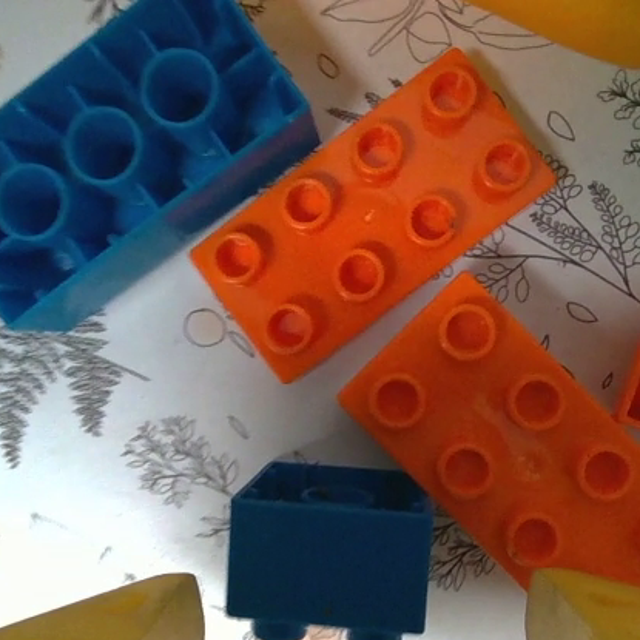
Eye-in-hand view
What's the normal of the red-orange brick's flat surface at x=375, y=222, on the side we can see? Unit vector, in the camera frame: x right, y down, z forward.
(-0.11, -0.05, -0.99)
